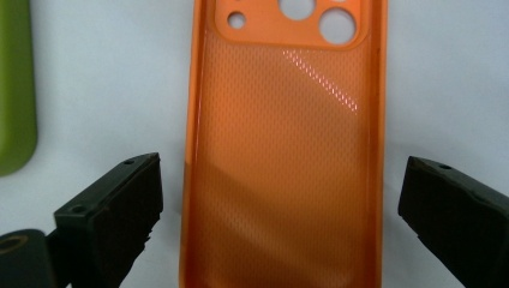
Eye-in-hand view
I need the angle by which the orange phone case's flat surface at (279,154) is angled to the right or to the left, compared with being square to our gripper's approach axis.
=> 0 degrees
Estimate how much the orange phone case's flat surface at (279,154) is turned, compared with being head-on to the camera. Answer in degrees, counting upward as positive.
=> 1
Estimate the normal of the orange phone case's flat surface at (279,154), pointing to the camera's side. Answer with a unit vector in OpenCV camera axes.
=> [0.01, -0.05, -1.00]
